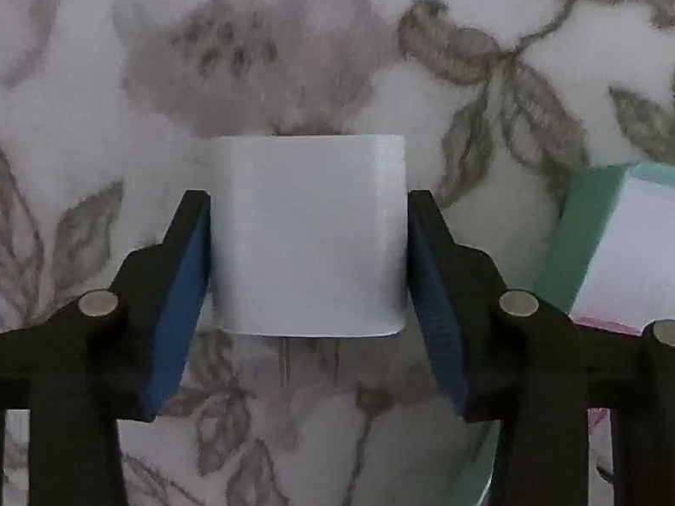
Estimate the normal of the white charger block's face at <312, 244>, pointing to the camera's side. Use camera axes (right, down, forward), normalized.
x=0.03, y=0.21, z=-0.98
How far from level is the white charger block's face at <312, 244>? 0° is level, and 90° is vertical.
7 degrees
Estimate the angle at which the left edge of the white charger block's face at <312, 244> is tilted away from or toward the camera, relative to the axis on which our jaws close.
2 degrees away from the camera
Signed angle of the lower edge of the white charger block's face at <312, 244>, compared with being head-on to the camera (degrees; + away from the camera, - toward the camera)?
11
